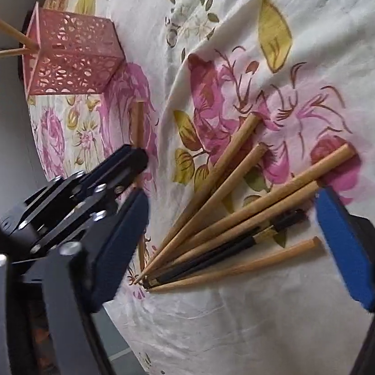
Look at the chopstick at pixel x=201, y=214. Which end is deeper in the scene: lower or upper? Lower
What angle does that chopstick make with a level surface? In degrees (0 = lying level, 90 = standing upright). 2 degrees
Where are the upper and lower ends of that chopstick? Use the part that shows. x=264, y=144 and x=136, y=281
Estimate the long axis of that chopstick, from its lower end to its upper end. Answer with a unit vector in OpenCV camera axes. (0.46, -0.59, -0.66)
